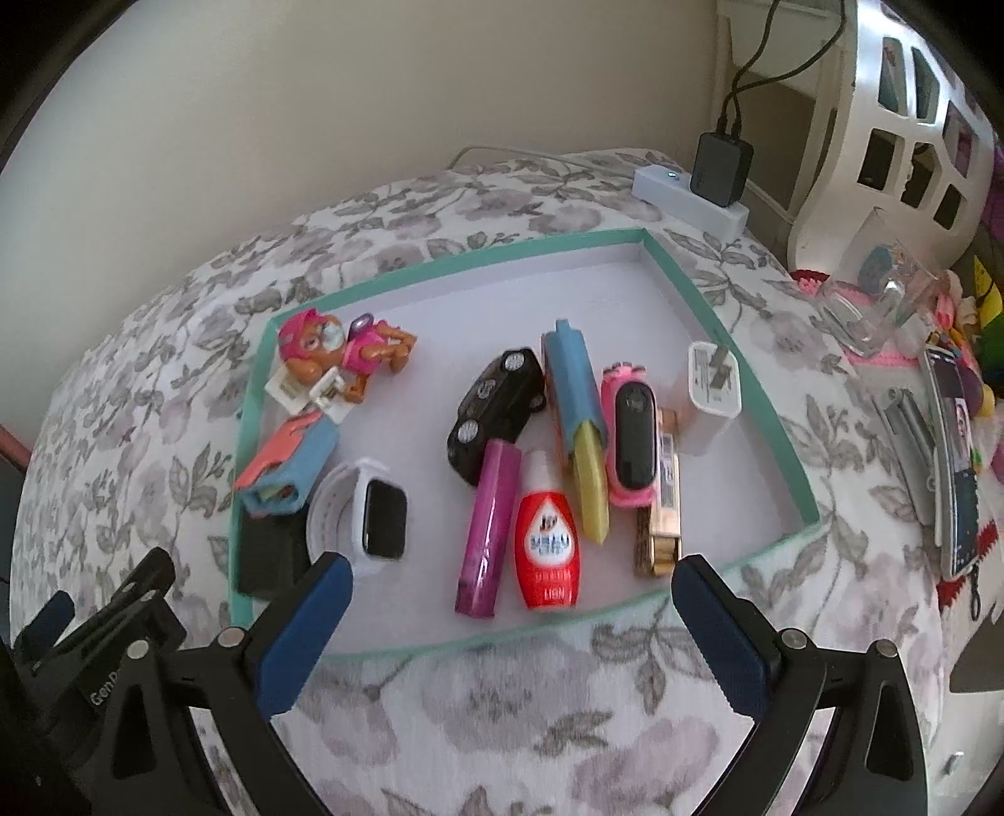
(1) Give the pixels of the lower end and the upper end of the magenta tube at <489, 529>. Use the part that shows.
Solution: <471, 617> and <506, 440>
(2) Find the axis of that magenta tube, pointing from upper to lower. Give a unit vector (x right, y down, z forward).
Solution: x=-0.19, y=0.88, z=-0.43
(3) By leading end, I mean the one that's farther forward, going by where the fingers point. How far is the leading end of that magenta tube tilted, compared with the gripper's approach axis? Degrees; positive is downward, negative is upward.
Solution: -54
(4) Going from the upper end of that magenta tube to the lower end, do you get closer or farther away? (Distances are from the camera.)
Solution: closer
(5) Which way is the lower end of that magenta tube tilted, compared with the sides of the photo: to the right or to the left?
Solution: left
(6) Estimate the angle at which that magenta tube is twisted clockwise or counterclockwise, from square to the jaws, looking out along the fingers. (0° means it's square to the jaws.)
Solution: CW by 13 deg
